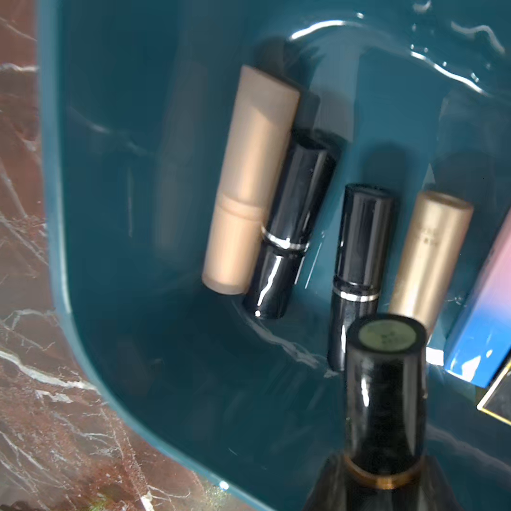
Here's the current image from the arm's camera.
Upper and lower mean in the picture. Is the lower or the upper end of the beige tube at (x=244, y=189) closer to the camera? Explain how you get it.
Ends: upper (x=268, y=75); lower (x=223, y=294)
Axis, lower to upper (right, down, forward): (0.22, -0.85, -0.48)
Result: Upper.
